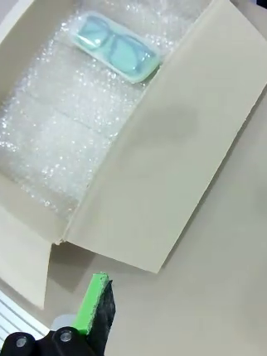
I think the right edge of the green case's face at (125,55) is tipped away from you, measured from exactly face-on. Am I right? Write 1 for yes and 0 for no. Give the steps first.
Normal (right, down, forward): x=-0.31, y=0.00, z=-0.95
Result: 0
